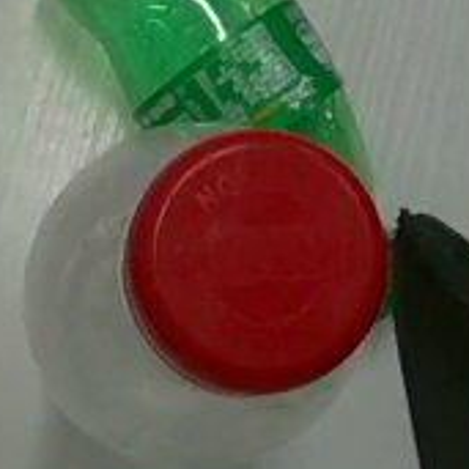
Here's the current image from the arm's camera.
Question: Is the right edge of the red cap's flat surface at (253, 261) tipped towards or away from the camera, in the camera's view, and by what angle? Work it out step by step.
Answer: Normal (right, down, forward): [0.09, -0.12, -0.99]
Result: 6 deg away from the camera

